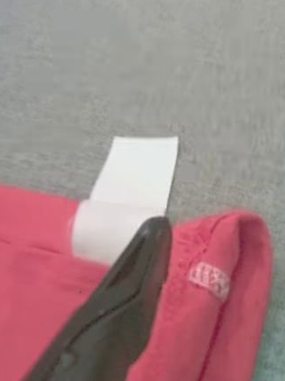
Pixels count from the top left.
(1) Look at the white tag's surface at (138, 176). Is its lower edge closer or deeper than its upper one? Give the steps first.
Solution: Normal (right, down, forward): x=-0.24, y=-0.55, z=-0.80
Result: closer
